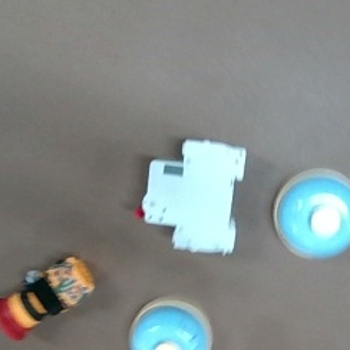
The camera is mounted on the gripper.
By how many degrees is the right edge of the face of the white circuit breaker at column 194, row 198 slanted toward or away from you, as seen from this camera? toward by 3°
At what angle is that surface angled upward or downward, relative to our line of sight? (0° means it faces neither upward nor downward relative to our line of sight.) down by 8°
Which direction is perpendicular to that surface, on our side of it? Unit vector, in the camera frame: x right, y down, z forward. (-0.08, 0.09, -0.99)
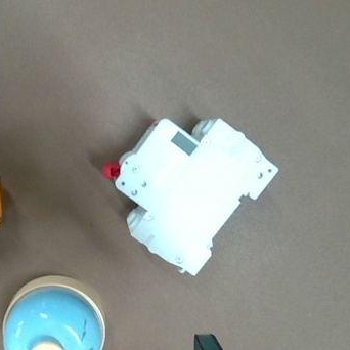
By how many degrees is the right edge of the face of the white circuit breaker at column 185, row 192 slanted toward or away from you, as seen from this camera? away by 12°
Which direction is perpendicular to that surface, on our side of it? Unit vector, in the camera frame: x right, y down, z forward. (0.18, 0.10, -0.98)
